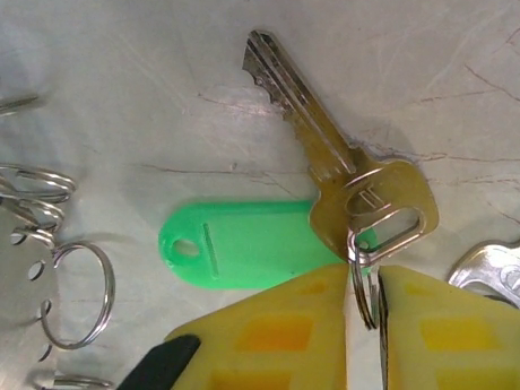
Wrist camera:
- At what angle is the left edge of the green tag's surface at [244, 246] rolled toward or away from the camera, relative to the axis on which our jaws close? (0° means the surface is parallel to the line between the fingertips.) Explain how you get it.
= Normal (right, down, forward): (-0.28, 0.54, -0.79)
Line between the fingertips: (0.97, 0.01, -0.22)
Result: Away by 5 degrees.
